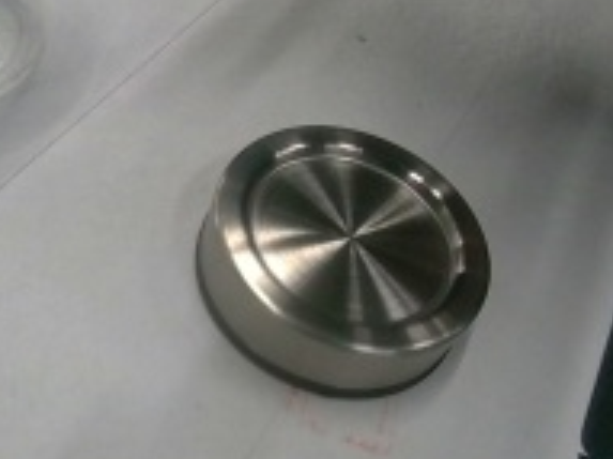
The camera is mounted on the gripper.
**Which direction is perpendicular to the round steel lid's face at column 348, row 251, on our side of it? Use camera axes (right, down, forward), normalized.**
x=0.31, y=-0.61, z=-0.73

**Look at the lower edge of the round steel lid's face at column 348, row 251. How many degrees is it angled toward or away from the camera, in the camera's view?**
Toward by 39°

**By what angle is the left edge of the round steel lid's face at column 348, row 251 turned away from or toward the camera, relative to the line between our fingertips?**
Toward by 11°

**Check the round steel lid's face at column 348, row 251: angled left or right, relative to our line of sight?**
Right

